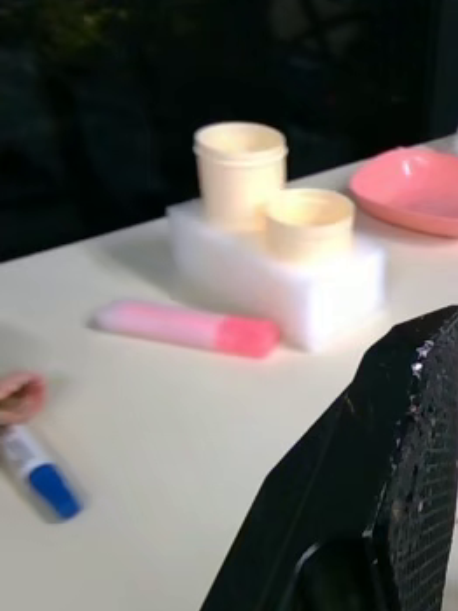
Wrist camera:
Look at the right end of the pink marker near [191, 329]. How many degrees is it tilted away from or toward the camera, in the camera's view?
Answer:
toward by 24°
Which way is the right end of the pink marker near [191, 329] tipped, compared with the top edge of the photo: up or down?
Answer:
down
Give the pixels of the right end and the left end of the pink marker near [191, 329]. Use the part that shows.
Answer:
[279, 344] and [94, 312]
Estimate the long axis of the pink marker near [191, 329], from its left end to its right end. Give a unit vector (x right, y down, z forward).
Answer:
[0.91, 0.18, -0.37]
